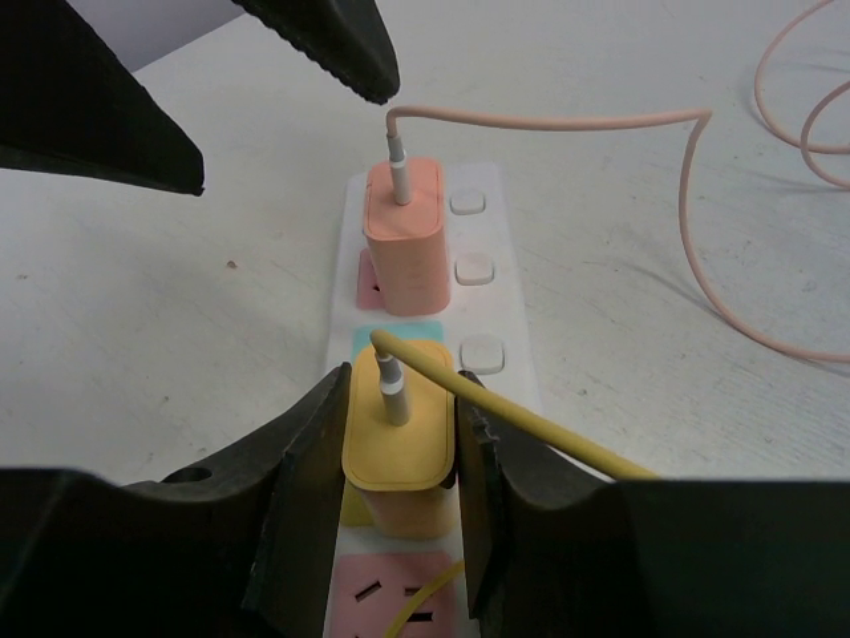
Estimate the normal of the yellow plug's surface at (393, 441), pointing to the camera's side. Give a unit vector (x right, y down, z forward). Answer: [-0.07, -0.61, -0.79]
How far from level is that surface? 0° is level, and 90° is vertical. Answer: 2°
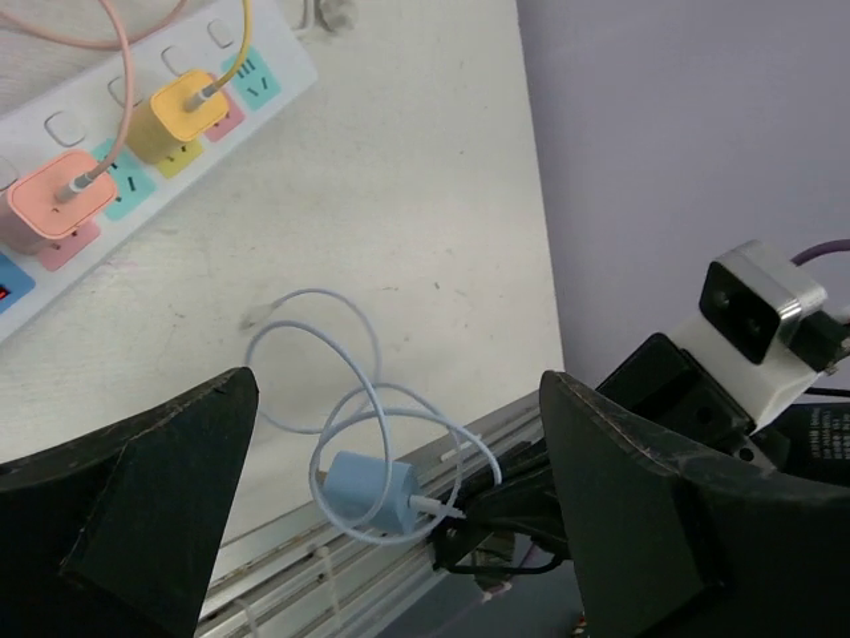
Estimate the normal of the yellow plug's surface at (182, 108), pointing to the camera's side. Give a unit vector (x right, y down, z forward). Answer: [0.78, -0.03, -0.62]
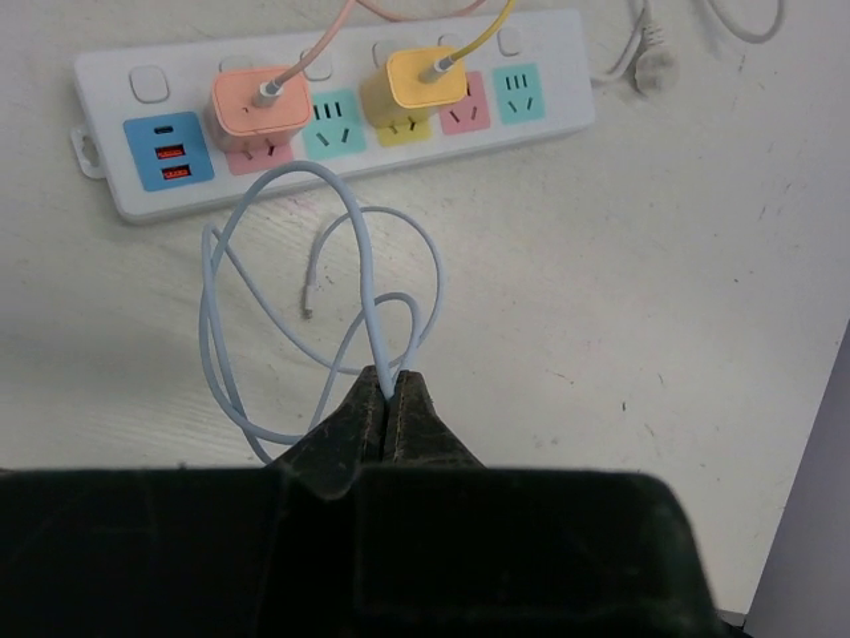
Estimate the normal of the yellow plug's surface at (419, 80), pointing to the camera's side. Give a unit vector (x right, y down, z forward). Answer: [0.41, 0.16, -0.90]
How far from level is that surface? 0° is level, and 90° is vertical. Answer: 3°
